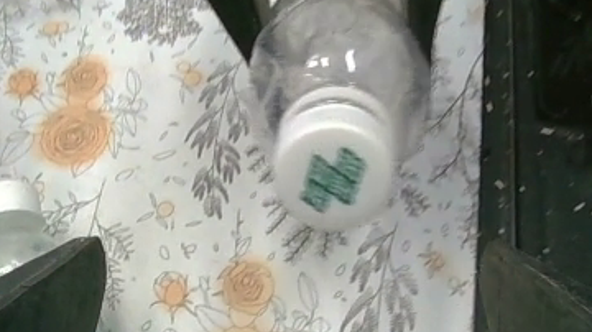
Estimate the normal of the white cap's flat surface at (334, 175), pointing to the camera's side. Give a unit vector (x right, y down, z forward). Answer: x=-0.09, y=0.38, z=-0.92
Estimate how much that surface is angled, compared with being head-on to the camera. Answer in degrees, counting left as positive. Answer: 2
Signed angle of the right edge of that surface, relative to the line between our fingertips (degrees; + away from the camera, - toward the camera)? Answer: -5
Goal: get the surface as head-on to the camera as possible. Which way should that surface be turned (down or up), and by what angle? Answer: Turn it up by 23 degrees.
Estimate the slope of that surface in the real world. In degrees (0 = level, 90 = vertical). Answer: 53 degrees.
